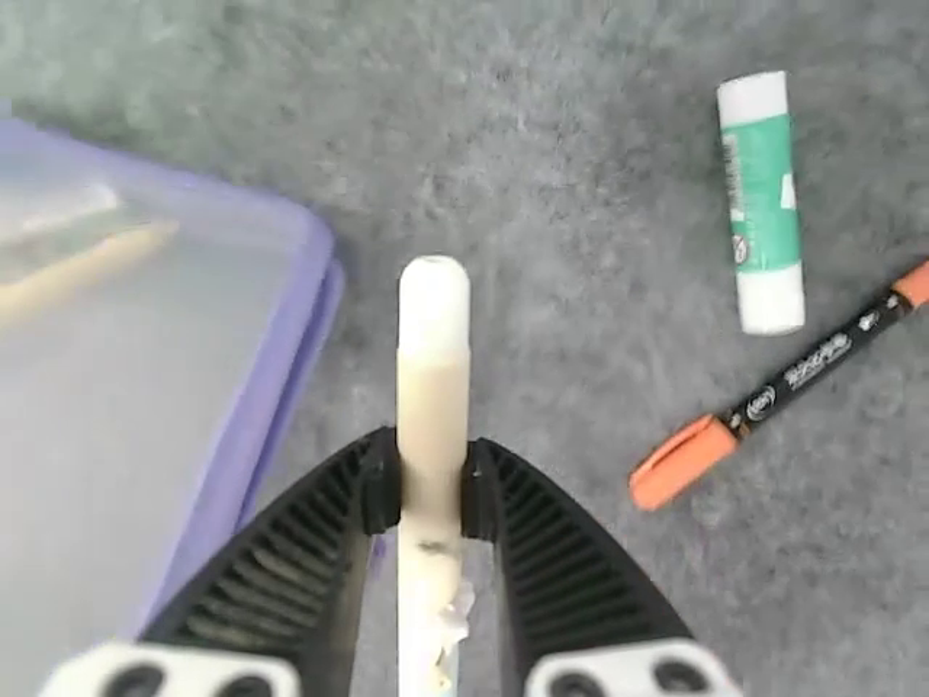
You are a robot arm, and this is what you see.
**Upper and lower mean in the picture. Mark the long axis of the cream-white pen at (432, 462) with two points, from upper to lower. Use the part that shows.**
(440, 256) and (423, 696)

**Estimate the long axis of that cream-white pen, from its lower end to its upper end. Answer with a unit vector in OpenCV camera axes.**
[0.05, -0.93, -0.35]

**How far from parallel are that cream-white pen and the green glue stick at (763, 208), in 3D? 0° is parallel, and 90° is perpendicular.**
17°

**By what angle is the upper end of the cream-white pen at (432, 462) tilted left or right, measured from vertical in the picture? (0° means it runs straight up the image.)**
2° right

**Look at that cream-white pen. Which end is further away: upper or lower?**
The lower end

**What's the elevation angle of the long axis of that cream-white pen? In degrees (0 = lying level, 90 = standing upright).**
7°

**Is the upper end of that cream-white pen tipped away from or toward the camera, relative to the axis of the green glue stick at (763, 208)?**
Toward the camera

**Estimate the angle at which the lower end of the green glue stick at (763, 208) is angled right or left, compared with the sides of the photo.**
6° right

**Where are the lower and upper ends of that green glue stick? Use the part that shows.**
(777, 334) and (748, 75)

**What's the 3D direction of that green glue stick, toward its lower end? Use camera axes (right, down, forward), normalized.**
[0.22, 0.95, 0.23]

